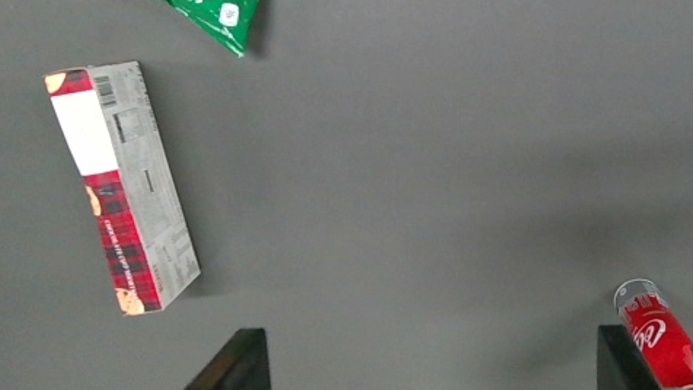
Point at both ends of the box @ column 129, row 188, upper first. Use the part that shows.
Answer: column 93, row 65 and column 164, row 308
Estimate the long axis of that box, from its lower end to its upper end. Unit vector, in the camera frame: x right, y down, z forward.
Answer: x=-0.20, y=-0.95, z=-0.24
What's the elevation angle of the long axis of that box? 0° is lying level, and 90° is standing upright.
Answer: 2 deg
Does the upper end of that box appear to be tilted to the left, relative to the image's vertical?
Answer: yep
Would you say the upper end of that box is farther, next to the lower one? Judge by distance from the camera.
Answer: nope
